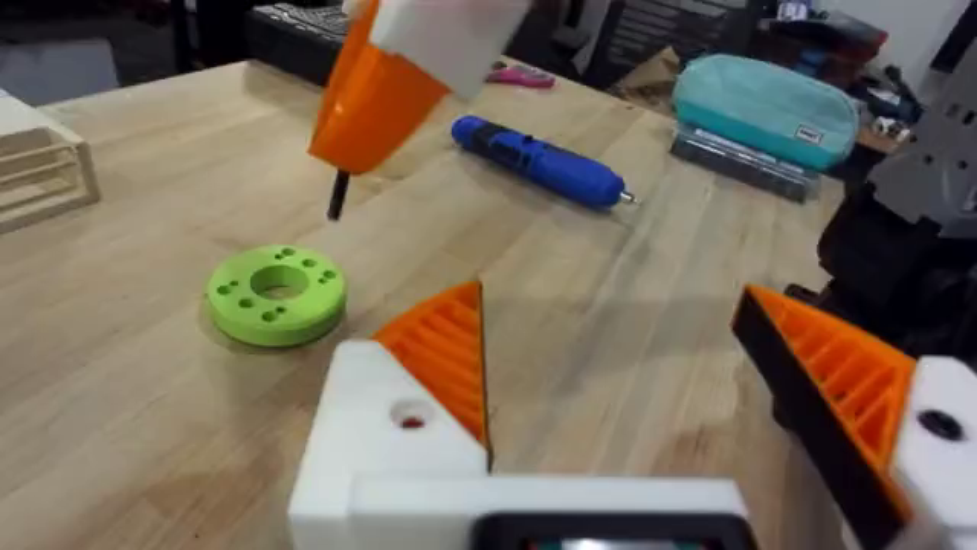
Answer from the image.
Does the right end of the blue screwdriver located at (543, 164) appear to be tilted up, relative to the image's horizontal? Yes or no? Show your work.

Ends: right (635, 203); left (452, 125)
Result: No

